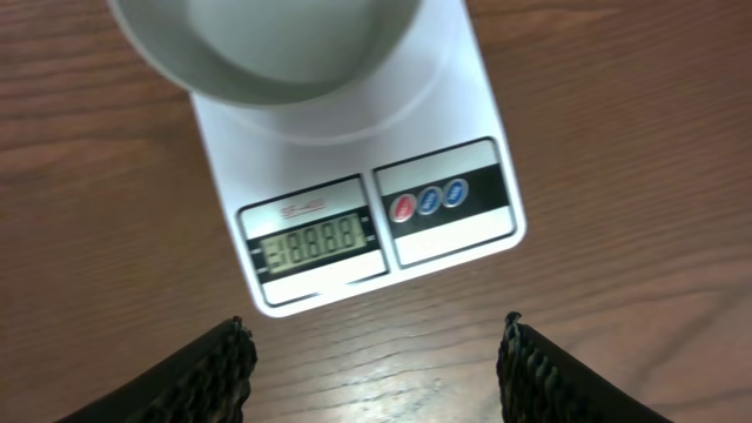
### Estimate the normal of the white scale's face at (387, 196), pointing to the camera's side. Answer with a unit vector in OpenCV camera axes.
[0.06, 0.07, -1.00]

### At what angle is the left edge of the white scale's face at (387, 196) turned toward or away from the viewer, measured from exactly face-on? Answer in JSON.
{"direction": "toward", "degrees": 5}

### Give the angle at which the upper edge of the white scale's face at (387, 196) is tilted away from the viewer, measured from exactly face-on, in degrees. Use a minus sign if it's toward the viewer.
-2

